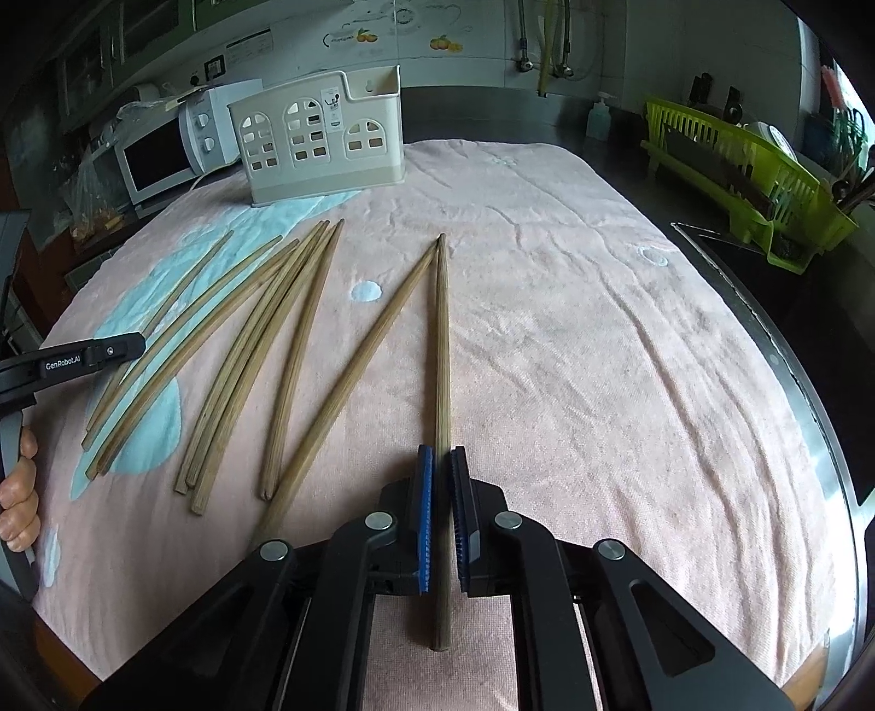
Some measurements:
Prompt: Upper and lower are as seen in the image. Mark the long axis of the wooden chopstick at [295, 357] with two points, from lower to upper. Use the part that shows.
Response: [265, 500] and [342, 219]

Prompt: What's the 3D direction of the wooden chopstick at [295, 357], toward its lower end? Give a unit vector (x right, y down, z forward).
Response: [0.06, 0.74, -0.67]

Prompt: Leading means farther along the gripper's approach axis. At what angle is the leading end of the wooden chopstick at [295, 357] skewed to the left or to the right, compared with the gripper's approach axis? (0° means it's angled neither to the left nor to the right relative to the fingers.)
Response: left by 4°

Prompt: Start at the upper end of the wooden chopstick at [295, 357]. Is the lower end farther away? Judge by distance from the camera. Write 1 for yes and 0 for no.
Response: 0

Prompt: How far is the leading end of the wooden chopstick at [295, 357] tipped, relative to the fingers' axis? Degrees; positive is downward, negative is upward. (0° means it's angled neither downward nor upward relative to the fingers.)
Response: -36

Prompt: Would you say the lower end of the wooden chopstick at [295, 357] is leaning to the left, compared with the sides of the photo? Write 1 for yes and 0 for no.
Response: 1

